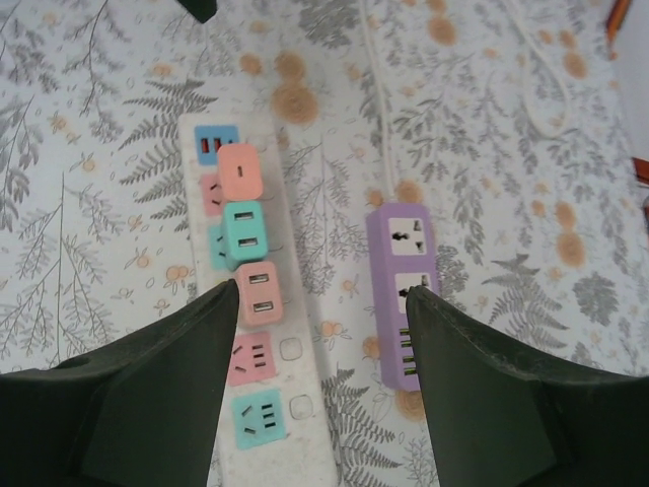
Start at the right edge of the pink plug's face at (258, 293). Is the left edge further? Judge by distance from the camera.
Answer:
no
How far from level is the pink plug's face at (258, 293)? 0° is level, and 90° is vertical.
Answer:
2 degrees
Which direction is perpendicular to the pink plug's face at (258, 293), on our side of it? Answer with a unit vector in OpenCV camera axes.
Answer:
x=0.30, y=-0.22, z=-0.93
